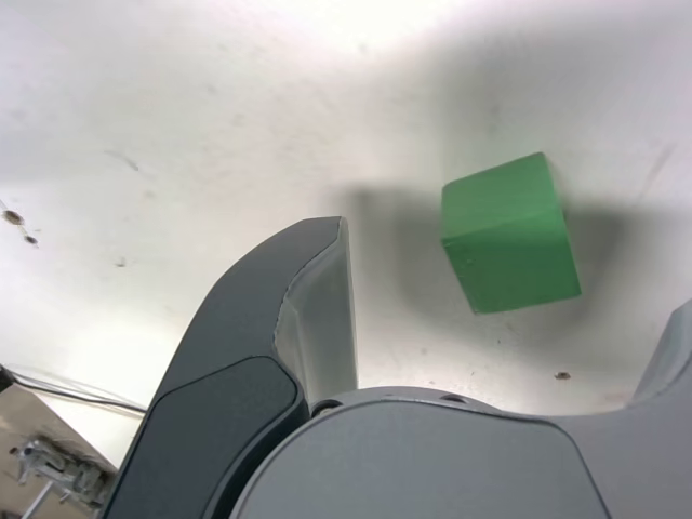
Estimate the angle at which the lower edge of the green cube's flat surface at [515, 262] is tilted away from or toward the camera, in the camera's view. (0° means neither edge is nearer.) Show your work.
Normal (right, down, forward): [-0.20, 0.60, -0.77]
Result: 38 degrees away from the camera
